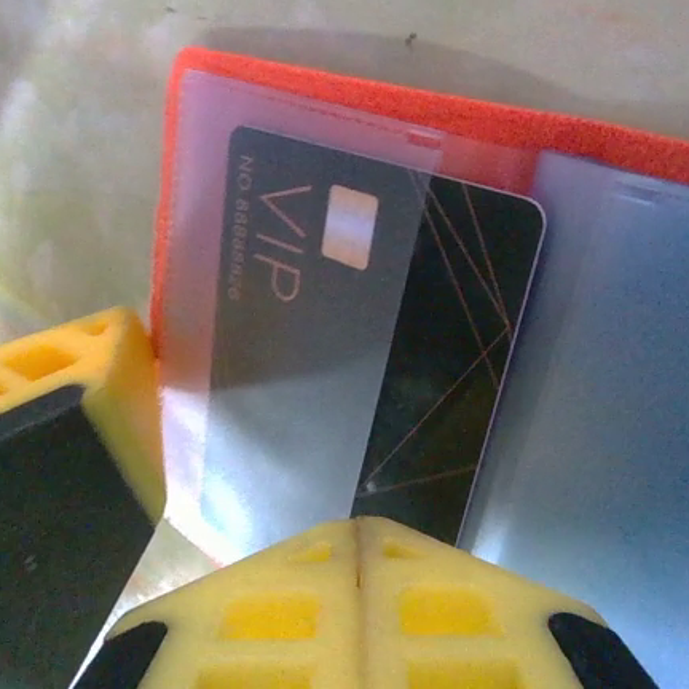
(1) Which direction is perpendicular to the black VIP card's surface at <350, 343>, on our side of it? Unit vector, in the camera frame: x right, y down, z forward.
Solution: (-0.56, 0.28, -0.78)
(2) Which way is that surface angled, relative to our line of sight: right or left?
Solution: left
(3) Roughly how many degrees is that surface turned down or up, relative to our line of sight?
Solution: down by 20°
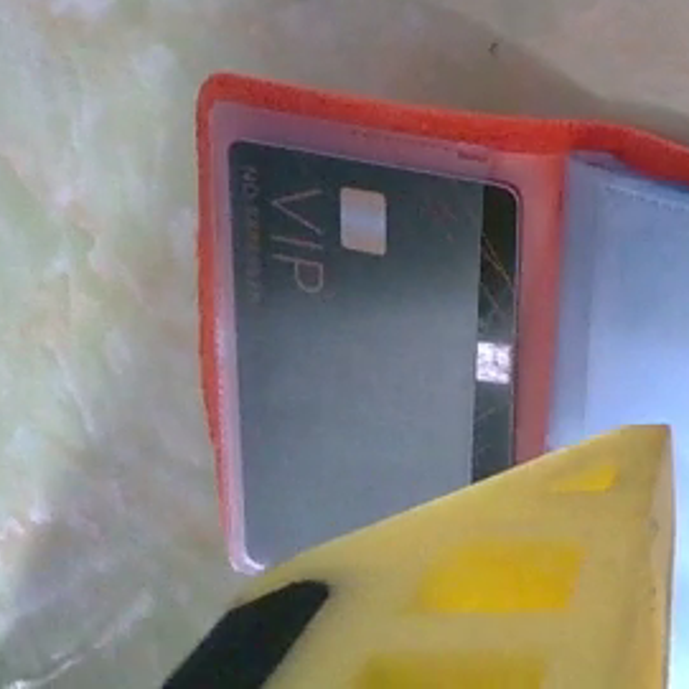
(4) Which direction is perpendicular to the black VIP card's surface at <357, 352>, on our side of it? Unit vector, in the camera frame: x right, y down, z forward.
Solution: (-0.59, 0.44, -0.68)
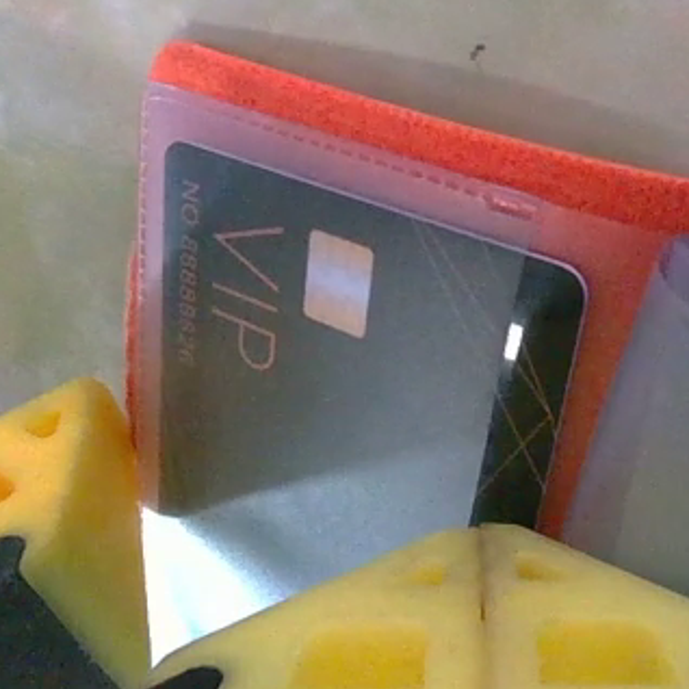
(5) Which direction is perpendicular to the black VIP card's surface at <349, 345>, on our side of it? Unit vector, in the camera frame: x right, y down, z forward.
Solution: (-0.57, 0.37, -0.73)
